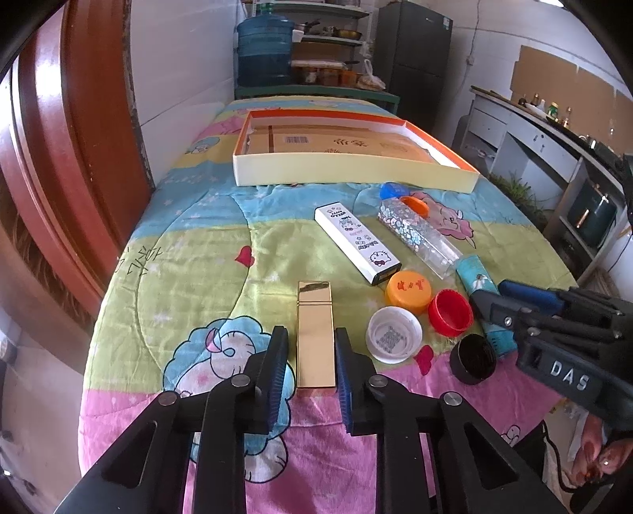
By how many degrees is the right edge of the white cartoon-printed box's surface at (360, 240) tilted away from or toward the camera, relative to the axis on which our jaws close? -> away from the camera by 1 degree
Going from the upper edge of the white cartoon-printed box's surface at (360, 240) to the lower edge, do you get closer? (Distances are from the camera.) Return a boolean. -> true
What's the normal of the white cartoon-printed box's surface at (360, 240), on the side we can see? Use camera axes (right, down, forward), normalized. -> [0.05, -0.68, -0.73]
